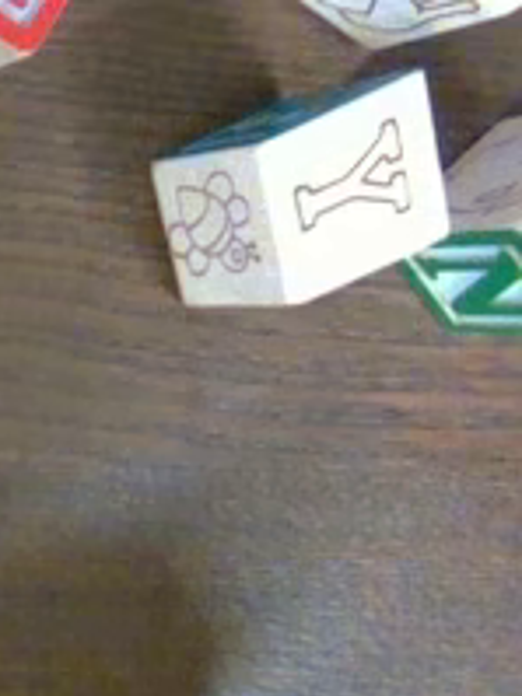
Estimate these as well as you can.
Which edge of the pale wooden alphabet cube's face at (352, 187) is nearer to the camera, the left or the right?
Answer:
the left edge
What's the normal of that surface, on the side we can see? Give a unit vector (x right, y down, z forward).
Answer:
(0.62, 0.11, -0.77)
